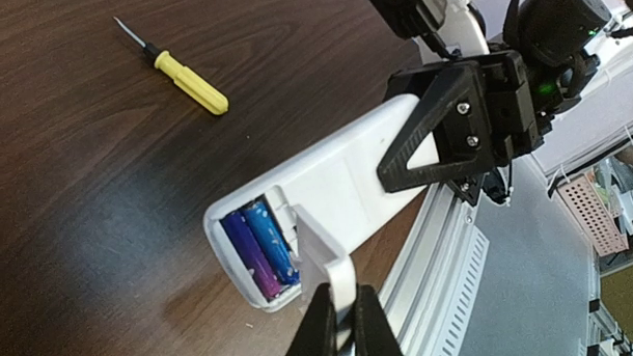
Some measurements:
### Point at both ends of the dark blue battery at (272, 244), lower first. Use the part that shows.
(293, 285) and (252, 204)

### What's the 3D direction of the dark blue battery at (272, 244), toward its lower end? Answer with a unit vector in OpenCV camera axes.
[0.37, 0.88, 0.29]

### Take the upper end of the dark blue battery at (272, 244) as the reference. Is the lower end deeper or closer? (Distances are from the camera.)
deeper

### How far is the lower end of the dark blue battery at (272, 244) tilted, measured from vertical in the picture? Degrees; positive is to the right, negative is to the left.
27

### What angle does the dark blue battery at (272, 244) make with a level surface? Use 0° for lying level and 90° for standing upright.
23°

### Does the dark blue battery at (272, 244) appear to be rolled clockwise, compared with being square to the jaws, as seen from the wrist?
no

